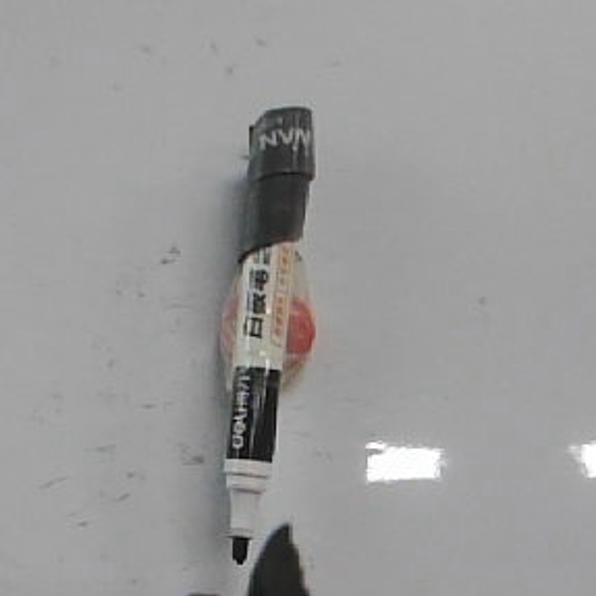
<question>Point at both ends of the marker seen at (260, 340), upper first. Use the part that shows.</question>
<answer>(283, 106) and (237, 563)</answer>
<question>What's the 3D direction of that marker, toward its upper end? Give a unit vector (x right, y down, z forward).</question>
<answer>x=0.10, y=-0.98, z=0.16</answer>
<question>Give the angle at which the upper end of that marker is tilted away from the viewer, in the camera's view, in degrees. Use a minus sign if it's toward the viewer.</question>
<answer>7</answer>
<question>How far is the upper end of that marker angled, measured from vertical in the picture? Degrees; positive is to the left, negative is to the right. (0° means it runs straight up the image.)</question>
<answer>-6</answer>
